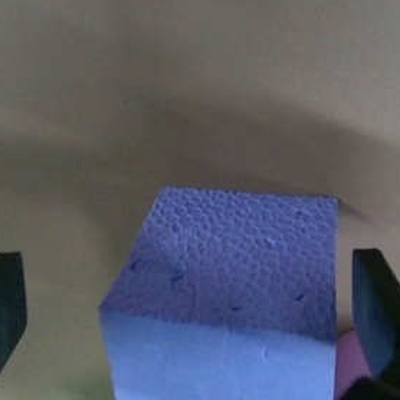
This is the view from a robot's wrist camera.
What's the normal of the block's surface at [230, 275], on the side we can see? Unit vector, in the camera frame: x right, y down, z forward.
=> [-0.09, -0.83, -0.55]
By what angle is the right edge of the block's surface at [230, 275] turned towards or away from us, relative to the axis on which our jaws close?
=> Towards by 3°.
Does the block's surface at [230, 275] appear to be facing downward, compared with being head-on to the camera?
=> No.
